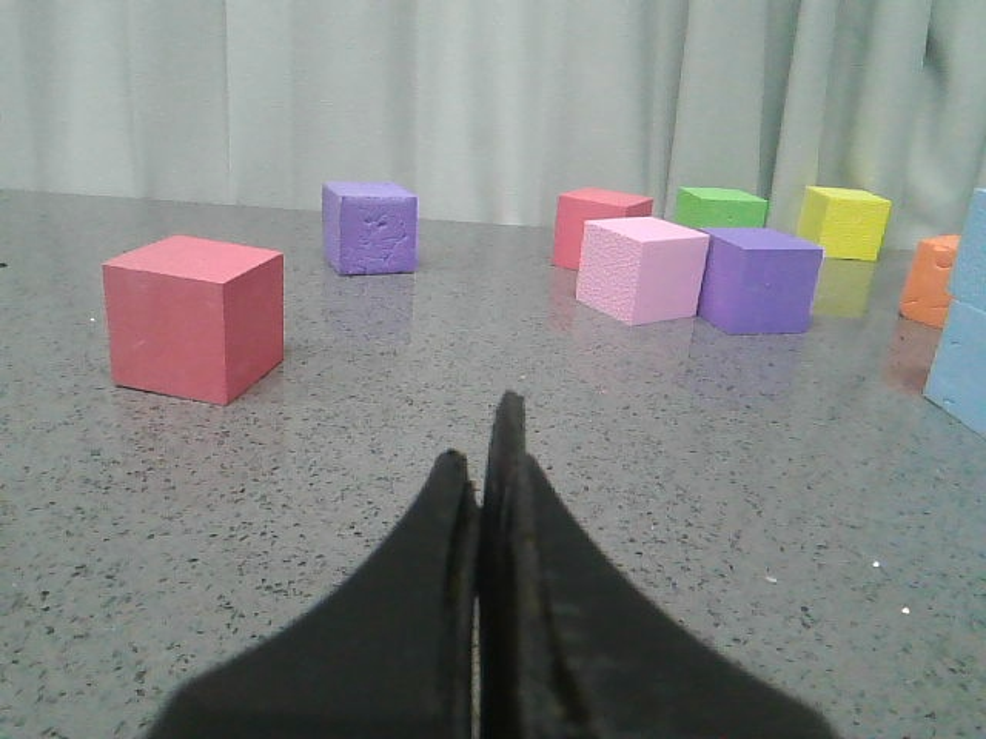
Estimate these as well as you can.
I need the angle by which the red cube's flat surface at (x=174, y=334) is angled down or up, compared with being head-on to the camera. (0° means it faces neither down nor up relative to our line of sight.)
down by 24°
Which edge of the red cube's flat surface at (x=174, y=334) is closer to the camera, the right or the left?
right
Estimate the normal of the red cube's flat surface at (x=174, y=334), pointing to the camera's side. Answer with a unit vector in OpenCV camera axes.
[-0.20, 0.38, -0.90]
